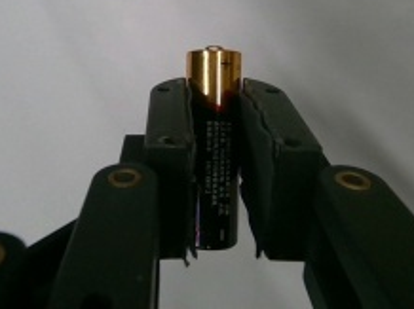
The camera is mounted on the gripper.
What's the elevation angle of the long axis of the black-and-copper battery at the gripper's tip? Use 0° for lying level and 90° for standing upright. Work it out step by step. Ends: upper (212,46); lower (219,249)
Axis, lower to upper (right, down, forward): [-0.02, -1.00, -0.01]
Up: [-0.15, -0.08, -0.99]
Result: 5 degrees
